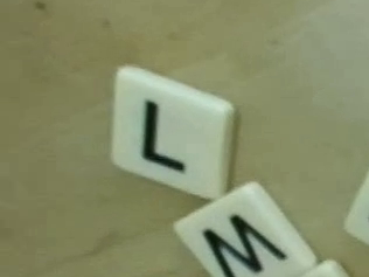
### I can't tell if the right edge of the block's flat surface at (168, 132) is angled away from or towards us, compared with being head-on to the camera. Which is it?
Towards

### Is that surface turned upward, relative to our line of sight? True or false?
False

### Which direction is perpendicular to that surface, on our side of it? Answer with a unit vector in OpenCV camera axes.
(-0.49, 0.25, -0.83)

